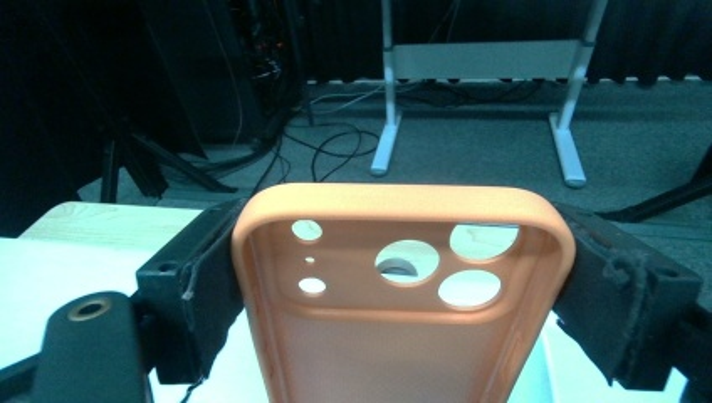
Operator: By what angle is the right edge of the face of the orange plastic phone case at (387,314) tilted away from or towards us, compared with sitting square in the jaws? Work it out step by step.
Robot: Normal (right, down, forward): (-0.04, 0.45, -0.89)
Line between the fingertips: (1.00, 0.01, 0.01)
Result: 2 degrees towards.
